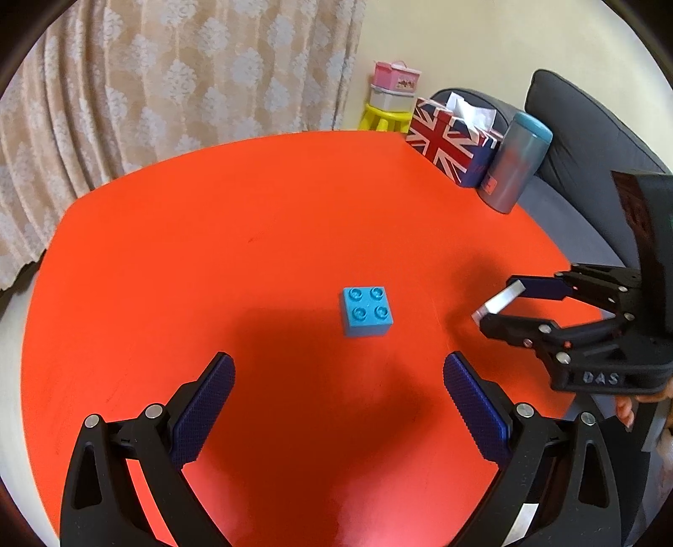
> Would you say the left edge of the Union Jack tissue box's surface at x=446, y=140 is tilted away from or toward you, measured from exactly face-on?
Away.
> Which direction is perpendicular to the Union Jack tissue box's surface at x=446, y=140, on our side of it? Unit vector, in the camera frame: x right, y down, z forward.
x=-0.92, y=0.23, z=-0.32
